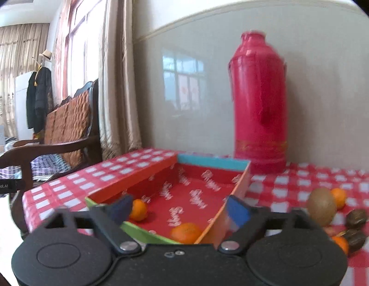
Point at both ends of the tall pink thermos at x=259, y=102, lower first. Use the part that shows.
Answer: x=259, y=174 and x=250, y=31
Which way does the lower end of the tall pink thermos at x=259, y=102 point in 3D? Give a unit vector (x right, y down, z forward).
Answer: (0.10, 0.97, 0.22)
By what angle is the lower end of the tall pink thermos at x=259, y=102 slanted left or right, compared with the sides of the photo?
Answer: Right by 4 deg
